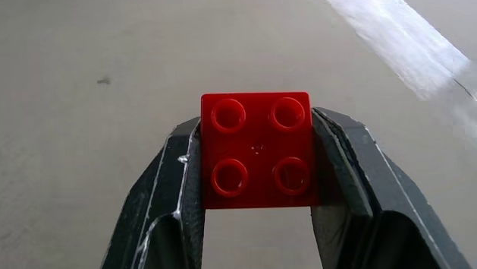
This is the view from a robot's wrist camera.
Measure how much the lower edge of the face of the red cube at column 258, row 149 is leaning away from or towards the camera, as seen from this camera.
5° towards

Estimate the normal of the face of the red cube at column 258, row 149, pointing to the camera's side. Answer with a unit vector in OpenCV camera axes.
(-0.01, -0.13, -0.99)

